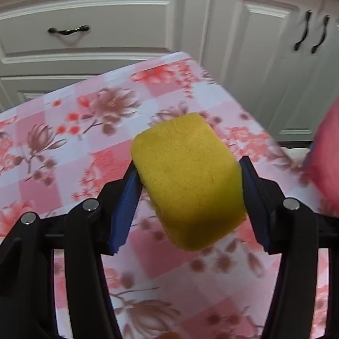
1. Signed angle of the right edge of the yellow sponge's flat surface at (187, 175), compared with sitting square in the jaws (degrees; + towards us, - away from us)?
-7
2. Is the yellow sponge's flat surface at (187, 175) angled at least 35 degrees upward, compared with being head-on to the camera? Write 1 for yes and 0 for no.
0
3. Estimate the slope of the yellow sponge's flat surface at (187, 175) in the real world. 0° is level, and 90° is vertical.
10 degrees
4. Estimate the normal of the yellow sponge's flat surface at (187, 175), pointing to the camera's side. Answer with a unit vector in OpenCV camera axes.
x=0.05, y=-0.30, z=-0.95
